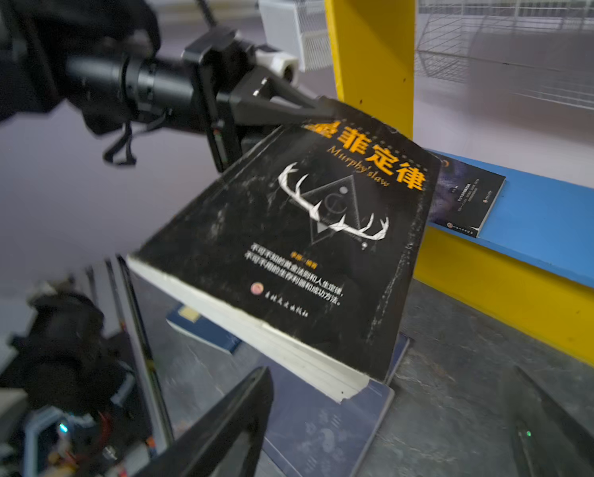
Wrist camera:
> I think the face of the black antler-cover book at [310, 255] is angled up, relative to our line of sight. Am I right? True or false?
true
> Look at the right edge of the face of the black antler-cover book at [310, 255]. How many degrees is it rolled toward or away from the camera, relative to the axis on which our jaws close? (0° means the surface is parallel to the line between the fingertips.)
19° away
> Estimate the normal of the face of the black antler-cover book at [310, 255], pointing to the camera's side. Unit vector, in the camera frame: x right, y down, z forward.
(0.06, -0.52, -0.85)
